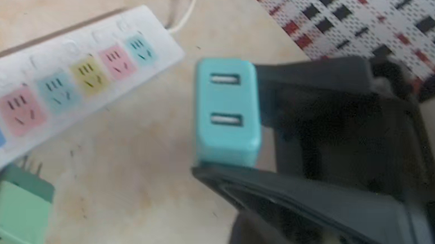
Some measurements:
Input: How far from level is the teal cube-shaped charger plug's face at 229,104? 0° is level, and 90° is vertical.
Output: 38 degrees
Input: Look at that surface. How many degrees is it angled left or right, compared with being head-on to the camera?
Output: 9 degrees right
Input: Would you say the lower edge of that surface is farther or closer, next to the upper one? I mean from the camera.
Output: closer
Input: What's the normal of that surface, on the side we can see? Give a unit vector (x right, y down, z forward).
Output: x=0.13, y=-0.32, z=-0.94
